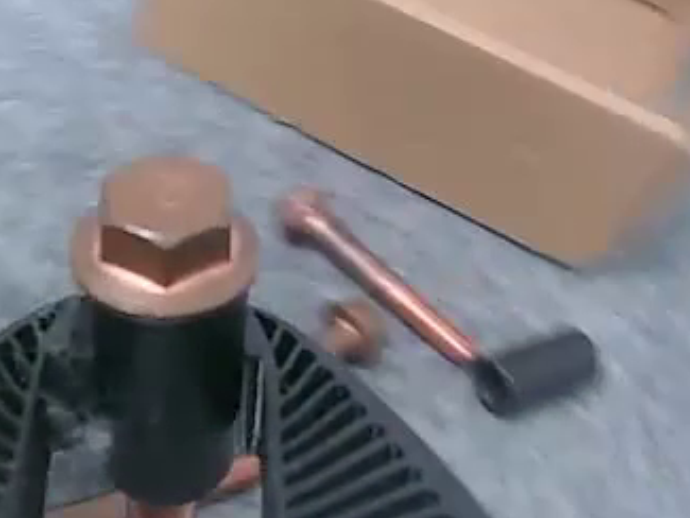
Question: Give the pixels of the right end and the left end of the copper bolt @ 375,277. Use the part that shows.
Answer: 472,361 and 283,198

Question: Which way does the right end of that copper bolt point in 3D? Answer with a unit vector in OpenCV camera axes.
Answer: x=0.75, y=0.65, z=-0.12

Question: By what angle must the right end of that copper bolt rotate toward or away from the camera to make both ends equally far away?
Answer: turn it away from the camera by 5°

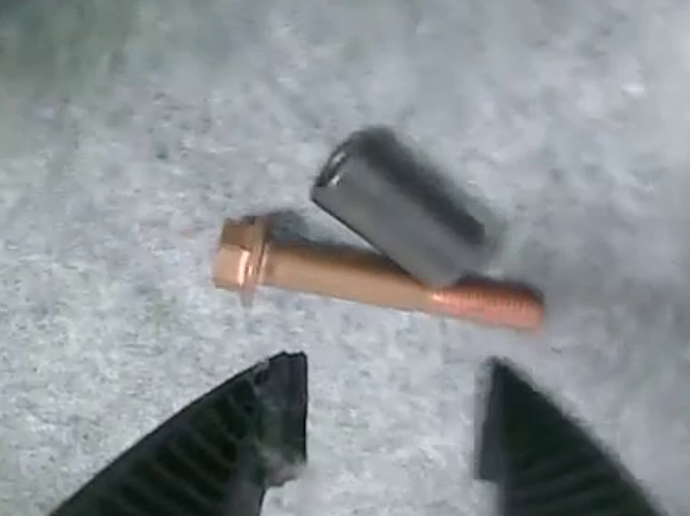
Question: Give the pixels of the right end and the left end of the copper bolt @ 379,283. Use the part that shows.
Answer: 543,316 and 216,251

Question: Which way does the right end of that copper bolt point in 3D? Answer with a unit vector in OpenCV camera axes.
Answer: x=0.97, y=0.20, z=0.12

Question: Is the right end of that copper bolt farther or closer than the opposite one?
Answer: farther

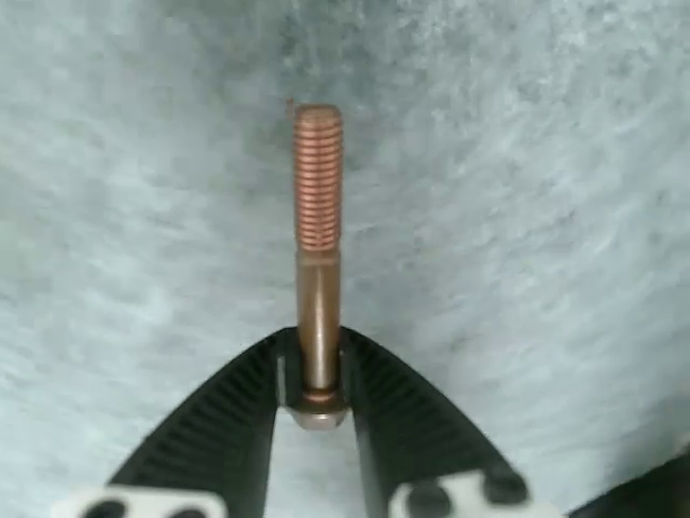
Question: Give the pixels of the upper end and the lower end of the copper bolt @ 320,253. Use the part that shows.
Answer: 322,105 and 318,401

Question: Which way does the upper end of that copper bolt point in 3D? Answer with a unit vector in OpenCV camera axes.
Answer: x=0.03, y=-0.93, z=-0.37

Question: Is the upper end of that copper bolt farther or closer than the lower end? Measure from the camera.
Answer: closer

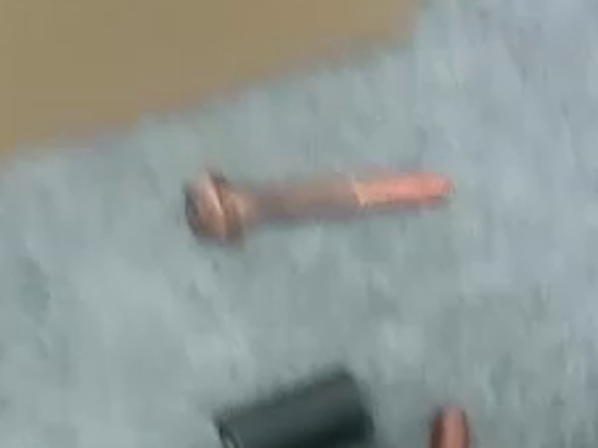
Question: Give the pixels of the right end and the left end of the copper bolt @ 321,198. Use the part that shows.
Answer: 451,185 and 186,213

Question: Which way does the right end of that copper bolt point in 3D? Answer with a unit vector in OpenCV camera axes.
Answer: x=0.94, y=-0.13, z=0.31

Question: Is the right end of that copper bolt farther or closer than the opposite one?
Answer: farther

